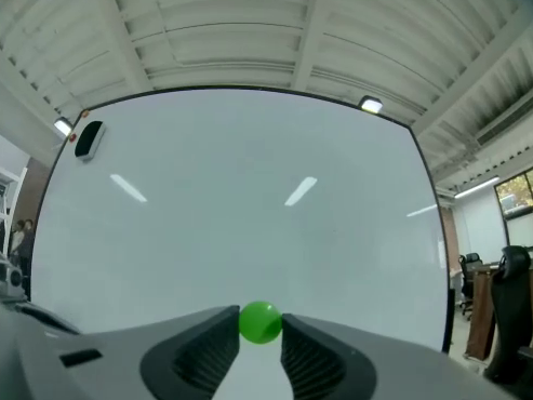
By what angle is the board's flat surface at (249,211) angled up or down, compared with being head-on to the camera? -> 19° up
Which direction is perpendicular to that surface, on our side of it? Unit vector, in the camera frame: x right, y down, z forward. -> [0.13, -0.39, -0.91]
